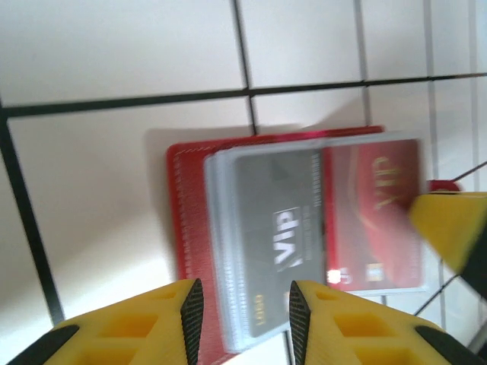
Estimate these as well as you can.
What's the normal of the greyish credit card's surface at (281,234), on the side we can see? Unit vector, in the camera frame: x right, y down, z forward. [0.56, 0.06, -0.83]
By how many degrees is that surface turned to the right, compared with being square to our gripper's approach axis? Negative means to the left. 36
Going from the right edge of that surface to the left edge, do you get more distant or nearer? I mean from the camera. Nearer
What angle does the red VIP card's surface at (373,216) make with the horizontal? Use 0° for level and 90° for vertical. 41°
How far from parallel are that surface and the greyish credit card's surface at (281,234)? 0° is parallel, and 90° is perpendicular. 40°
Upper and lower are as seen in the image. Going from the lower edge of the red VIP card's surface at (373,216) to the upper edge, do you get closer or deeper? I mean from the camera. Closer
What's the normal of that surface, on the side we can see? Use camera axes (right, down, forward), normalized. [-0.10, 0.11, -0.99]
